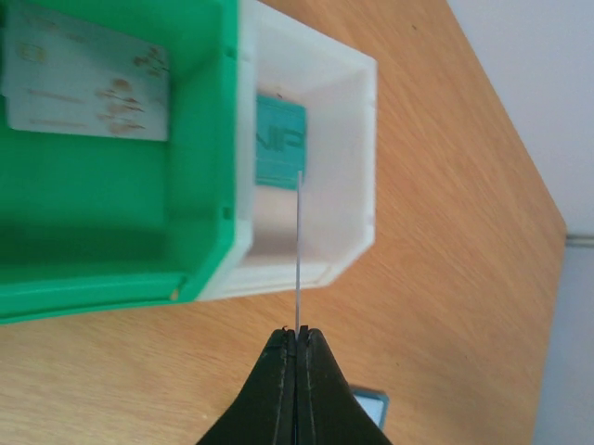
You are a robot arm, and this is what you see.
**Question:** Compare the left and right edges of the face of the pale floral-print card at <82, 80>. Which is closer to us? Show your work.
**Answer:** Normal (right, down, forward): x=0.65, y=0.03, z=-0.76
Result: left

